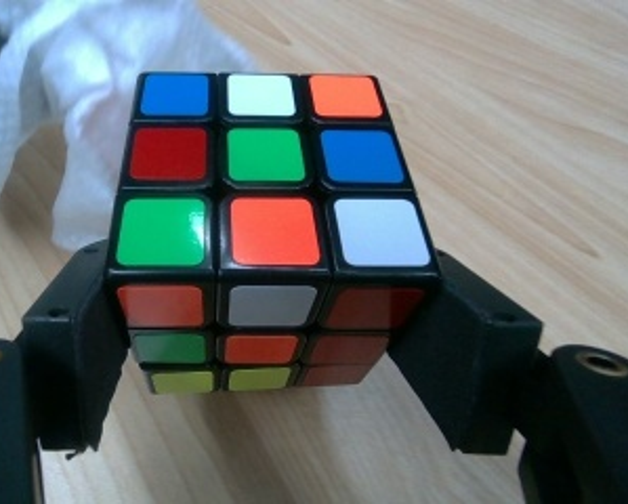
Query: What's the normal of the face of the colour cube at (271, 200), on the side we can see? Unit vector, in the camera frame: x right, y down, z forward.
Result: [0.19, -0.56, -0.80]
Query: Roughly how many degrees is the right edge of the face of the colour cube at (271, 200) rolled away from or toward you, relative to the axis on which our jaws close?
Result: 0 degrees
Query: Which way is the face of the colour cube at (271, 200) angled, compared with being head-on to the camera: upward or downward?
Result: Up
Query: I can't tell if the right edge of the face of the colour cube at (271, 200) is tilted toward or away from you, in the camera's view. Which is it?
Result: Away
